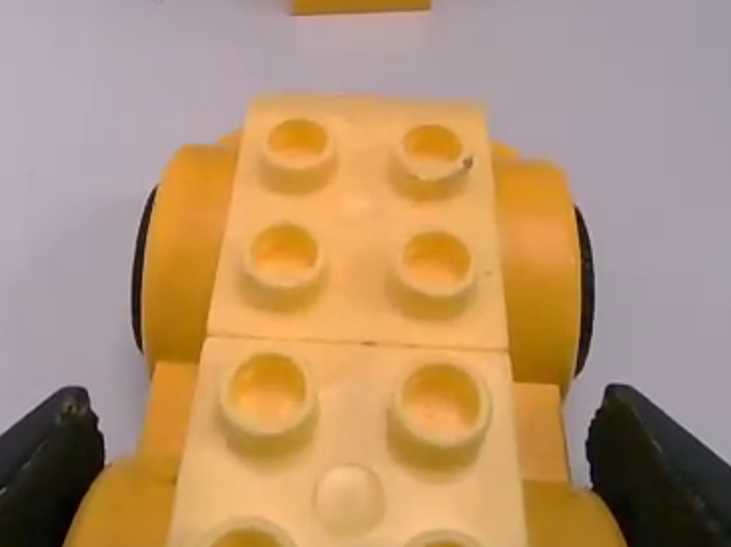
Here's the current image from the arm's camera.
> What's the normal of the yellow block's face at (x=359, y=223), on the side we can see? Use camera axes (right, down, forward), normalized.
x=0.04, y=-0.52, z=-0.85
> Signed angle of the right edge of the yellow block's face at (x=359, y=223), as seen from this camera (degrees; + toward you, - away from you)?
-2
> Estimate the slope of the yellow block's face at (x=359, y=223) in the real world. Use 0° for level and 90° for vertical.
2 deg
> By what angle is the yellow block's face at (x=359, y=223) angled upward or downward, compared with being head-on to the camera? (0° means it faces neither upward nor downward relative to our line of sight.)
35 deg upward
